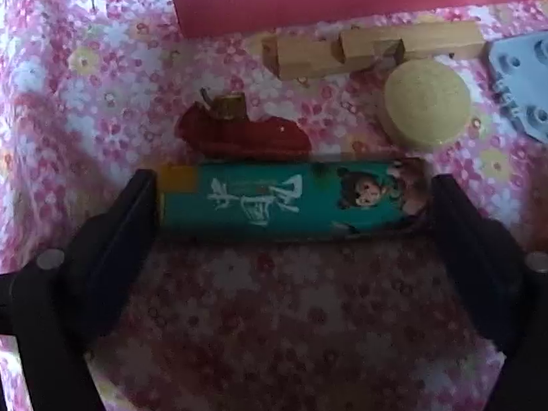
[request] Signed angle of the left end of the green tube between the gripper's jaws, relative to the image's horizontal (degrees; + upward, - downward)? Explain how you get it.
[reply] Ends: left 157,199; right 428,194
Result: -1
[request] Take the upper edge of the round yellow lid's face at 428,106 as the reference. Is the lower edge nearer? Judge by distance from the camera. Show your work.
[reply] Normal (right, down, forward): (-0.02, -0.15, -0.99)
Result: Yes
